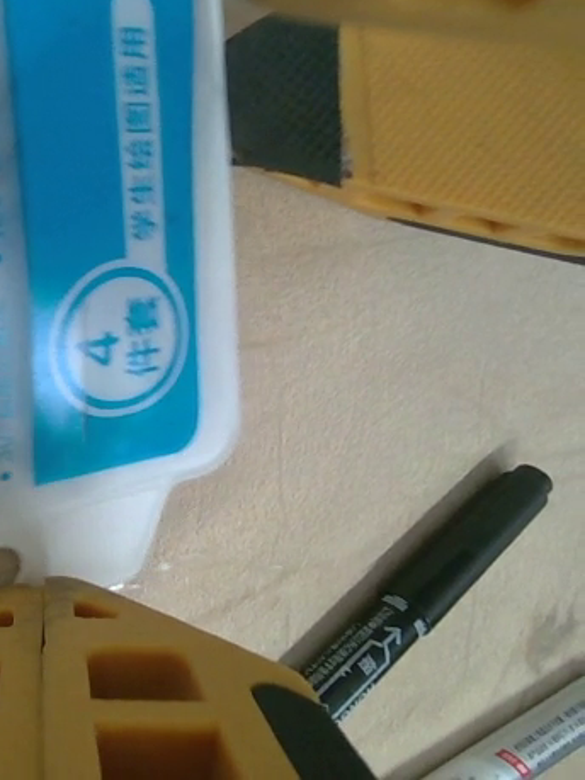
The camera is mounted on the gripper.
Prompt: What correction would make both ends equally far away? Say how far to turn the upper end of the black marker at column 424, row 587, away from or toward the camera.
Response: Turn it 34 degrees toward the camera.

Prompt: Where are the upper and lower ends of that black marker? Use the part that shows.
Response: column 539, row 469 and column 315, row 697

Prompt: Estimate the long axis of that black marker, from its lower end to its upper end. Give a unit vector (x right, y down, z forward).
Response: x=0.62, y=-0.51, z=0.60

